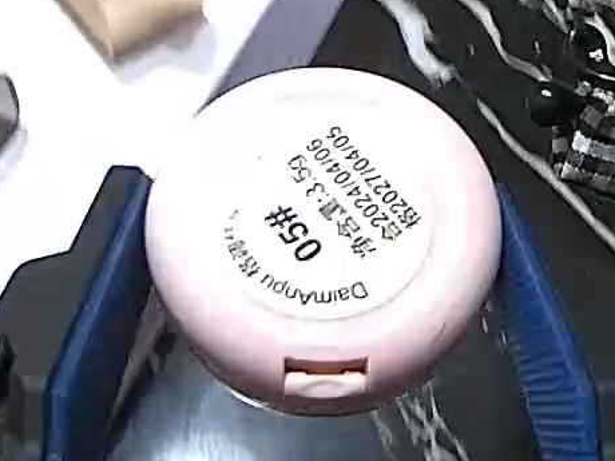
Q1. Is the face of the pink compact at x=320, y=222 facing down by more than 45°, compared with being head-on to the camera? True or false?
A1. false

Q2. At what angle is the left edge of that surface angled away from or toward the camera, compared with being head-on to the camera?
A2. 3° toward the camera

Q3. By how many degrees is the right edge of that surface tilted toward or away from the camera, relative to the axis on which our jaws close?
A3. 2° away from the camera

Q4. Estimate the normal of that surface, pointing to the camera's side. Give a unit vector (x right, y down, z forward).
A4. (0.04, -0.40, -0.92)

